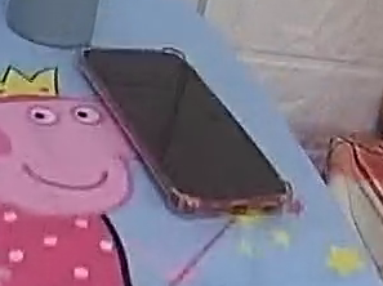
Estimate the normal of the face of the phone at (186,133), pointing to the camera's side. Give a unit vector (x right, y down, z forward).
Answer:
(0.26, -0.84, -0.47)
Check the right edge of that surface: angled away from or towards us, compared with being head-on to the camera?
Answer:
Away.
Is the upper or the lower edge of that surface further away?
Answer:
Upper.
